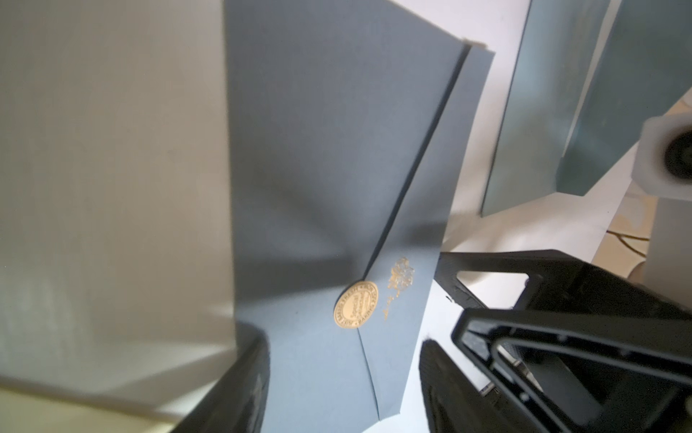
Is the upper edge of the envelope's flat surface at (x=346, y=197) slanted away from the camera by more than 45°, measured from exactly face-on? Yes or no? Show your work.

Normal (right, down, forward): x=0.51, y=0.38, z=-0.77
Result: No.

